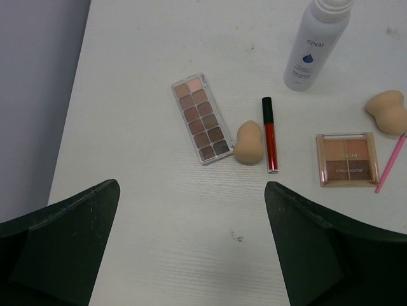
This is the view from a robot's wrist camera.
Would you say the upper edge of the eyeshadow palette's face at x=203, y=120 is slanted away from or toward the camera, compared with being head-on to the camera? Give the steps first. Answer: Normal (right, down, forward): [-0.15, -0.23, -0.96]
Result: Away from the camera.
